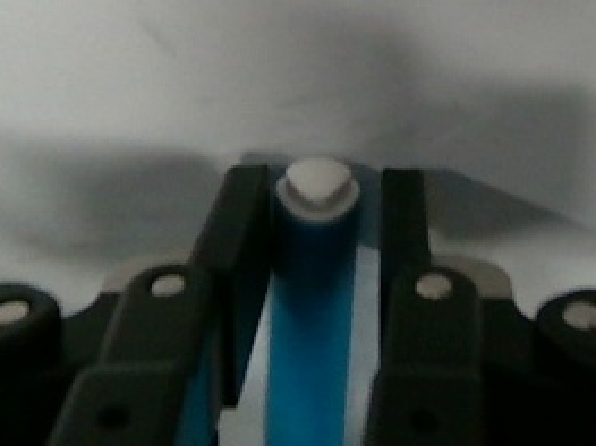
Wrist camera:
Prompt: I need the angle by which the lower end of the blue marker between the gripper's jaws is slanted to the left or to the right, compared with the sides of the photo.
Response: to the left by 5 deg

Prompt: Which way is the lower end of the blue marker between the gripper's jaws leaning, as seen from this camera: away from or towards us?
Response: away from us

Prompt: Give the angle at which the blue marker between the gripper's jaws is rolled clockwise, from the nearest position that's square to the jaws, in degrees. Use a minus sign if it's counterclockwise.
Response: 6

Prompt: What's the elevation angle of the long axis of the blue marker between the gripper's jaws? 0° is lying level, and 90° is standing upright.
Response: 4 deg

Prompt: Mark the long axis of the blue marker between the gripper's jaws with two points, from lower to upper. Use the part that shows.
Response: column 300, row 445 and column 323, row 159

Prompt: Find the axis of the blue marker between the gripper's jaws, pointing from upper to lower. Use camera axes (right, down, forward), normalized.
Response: x=-0.05, y=0.85, z=0.52

